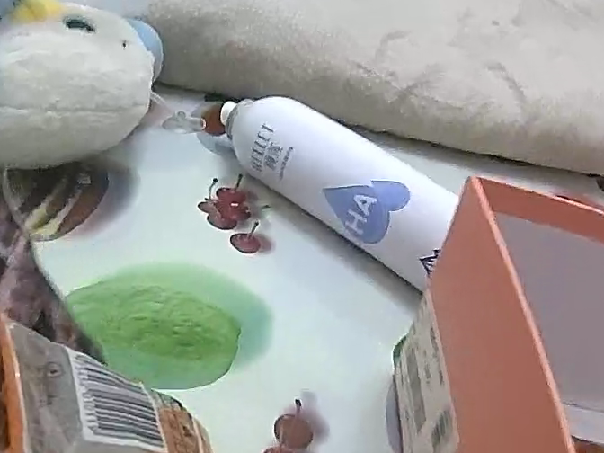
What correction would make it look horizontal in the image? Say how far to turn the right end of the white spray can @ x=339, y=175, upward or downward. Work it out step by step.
Ends: right x=449, y=253; left x=224, y=104
Result: turn it 33° up

